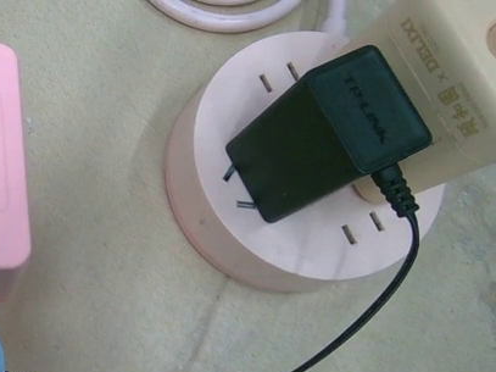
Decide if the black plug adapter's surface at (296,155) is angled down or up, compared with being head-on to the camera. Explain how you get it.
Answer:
Normal (right, down, forward): (-0.76, 0.35, -0.55)
Result: Down.
